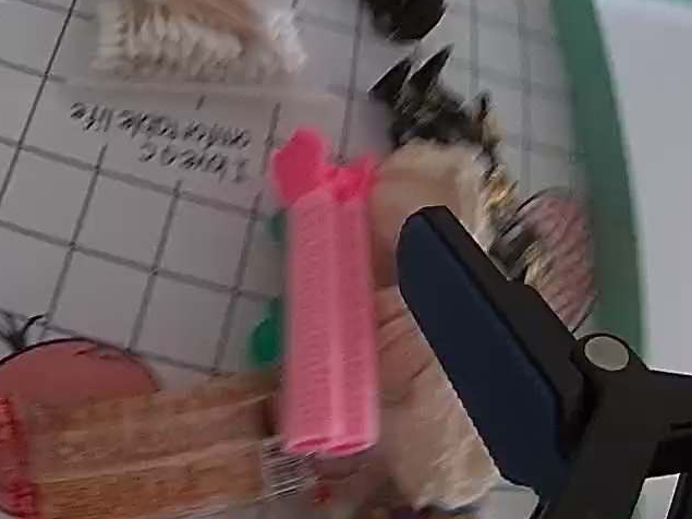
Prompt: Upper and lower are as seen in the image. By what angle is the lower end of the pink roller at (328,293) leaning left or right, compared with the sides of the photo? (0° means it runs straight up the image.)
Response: 1 degree right.

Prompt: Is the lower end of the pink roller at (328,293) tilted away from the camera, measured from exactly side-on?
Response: No.

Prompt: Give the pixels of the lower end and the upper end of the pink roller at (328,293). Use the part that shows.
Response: (325,460) and (322,126)

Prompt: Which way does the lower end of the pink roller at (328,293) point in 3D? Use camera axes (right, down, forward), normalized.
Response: (0.05, 0.88, -0.47)

